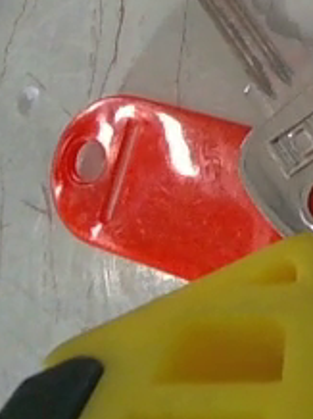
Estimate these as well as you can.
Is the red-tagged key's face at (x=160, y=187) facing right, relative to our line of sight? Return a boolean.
False
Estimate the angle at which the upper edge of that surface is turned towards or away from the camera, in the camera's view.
7 degrees away.
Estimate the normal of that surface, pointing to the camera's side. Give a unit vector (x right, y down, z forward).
(-0.54, -0.08, -0.84)
